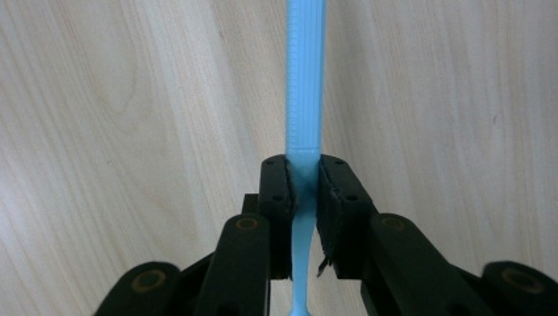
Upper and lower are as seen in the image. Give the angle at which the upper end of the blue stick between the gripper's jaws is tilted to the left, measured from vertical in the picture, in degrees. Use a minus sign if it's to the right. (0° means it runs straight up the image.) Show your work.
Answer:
Ends: upper (305, 0); lower (300, 315)
Result: -1
